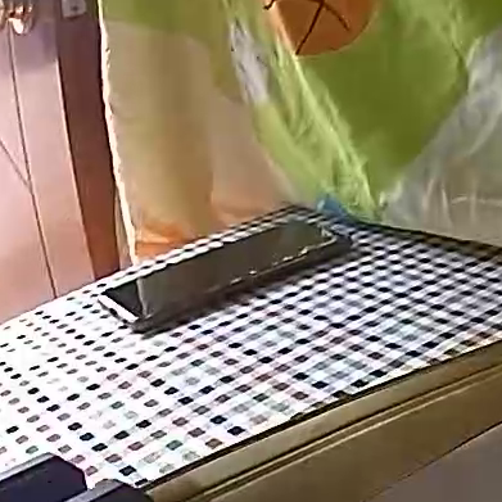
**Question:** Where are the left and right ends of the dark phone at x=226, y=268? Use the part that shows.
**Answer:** x=108, y=320 and x=348, y=220

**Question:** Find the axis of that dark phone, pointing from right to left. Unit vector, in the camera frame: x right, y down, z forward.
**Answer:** (-0.81, 0.31, -0.49)

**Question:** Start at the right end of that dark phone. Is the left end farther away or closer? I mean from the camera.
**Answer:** Closer.

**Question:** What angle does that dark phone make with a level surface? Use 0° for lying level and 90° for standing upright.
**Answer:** 1°.

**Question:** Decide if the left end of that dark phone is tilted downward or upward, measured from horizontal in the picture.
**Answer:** Downward.

